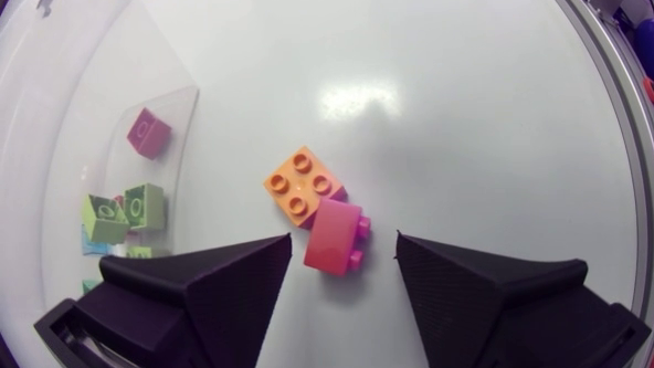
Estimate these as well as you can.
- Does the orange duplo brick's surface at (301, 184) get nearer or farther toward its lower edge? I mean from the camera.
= Nearer.
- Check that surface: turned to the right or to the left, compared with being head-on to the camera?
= To the left.
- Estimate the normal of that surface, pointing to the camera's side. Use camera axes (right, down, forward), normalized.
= x=-0.19, y=-0.23, z=-0.96
